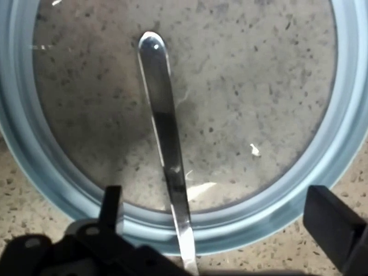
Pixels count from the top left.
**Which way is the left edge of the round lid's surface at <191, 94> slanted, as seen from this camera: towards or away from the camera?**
towards

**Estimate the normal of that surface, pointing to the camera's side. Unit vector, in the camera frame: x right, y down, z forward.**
(0.24, 0.15, -0.96)

